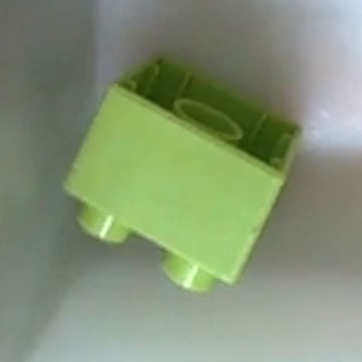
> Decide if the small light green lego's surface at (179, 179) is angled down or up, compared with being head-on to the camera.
down
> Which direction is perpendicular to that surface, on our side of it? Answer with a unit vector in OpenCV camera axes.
(-0.22, 0.29, -0.93)
